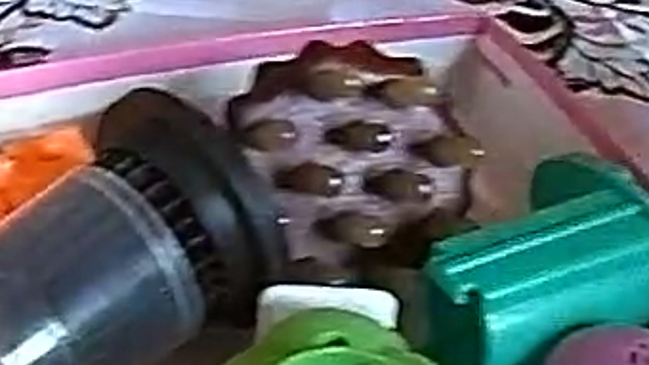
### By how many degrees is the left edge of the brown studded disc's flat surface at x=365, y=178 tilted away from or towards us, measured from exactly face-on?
Towards us by 25 deg

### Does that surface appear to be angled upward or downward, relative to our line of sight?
Upward

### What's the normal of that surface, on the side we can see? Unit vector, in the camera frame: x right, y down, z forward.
x=0.39, y=-0.24, z=-0.89

